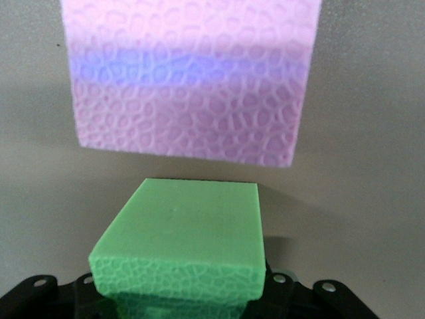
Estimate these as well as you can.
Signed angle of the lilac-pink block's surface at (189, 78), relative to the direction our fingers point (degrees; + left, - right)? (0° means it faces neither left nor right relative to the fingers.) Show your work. Normal (right, down, forward): [-0.09, 0.35, -0.93]
Fingers: [0.01, -0.08, 1.00]
Result: 5
